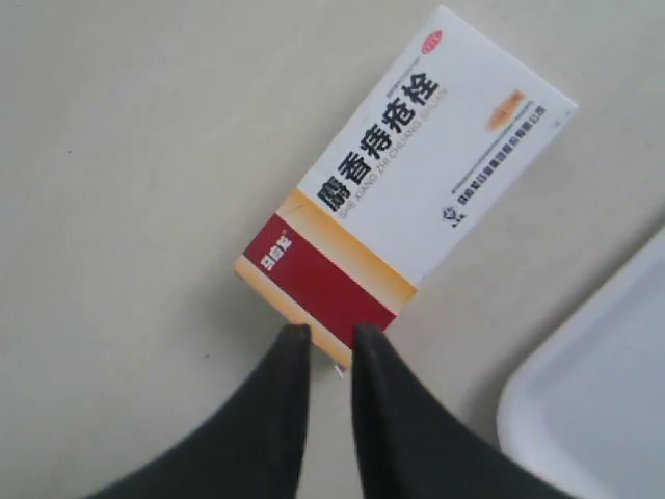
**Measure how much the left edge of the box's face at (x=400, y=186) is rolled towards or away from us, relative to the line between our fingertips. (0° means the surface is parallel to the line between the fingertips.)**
away from us by 11 deg

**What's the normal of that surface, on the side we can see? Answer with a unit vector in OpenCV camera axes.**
(-0.19, 0.07, -0.98)

